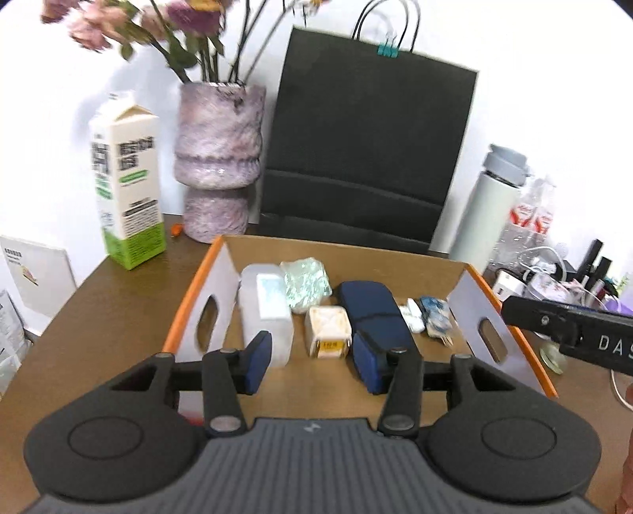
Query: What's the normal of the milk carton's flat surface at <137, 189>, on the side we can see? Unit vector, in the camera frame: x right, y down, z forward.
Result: [0.87, 0.36, -0.34]
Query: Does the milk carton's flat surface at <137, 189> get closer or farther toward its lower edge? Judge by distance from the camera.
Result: farther
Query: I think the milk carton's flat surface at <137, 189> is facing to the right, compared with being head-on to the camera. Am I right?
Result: yes
